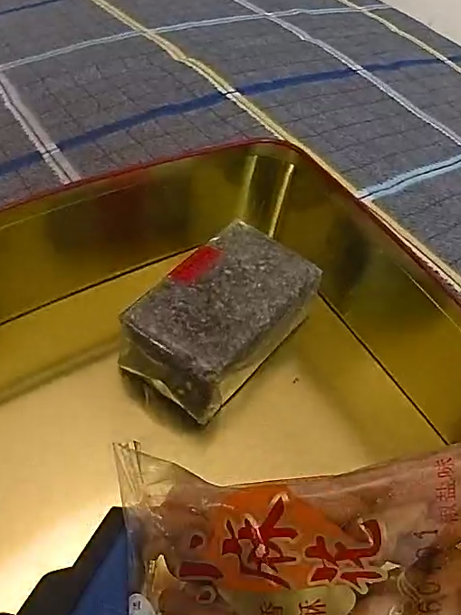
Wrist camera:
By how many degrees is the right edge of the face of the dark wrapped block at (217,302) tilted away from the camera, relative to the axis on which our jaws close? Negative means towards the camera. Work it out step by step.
Normal (right, down, forward): x=0.10, y=-0.61, z=-0.78
Line between the fingertips: x=0.99, y=0.00, z=-0.15
Result: 13
